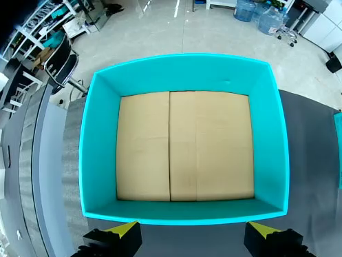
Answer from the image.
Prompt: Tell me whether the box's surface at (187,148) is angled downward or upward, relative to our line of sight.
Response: up

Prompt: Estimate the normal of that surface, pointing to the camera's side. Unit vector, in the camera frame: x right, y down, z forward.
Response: x=-0.13, y=-0.28, z=-0.95

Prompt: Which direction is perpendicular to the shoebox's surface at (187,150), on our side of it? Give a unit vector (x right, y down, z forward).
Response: x=-0.13, y=-0.28, z=-0.95

